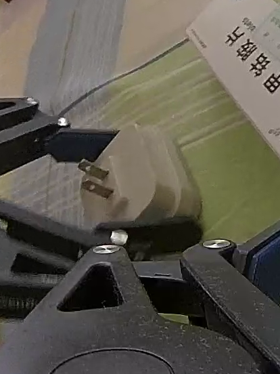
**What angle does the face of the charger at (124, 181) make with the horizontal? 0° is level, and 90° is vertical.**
8 degrees

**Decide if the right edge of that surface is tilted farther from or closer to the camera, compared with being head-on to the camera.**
Closer

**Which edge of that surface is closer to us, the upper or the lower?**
Lower

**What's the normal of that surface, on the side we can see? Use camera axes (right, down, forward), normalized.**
[-0.66, -0.39, -0.65]

